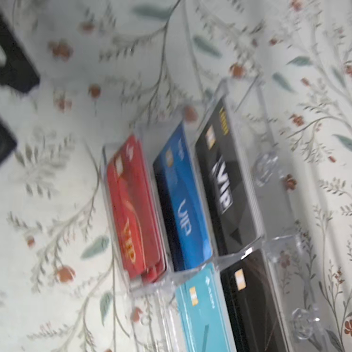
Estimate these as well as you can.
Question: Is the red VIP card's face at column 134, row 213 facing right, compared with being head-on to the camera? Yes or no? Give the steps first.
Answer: Normal (right, down, forward): [-0.83, -0.11, -0.55]
Result: no

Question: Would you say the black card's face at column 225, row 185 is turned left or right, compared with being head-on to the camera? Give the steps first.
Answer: Normal (right, down, forward): [-0.94, 0.00, -0.34]
Result: left

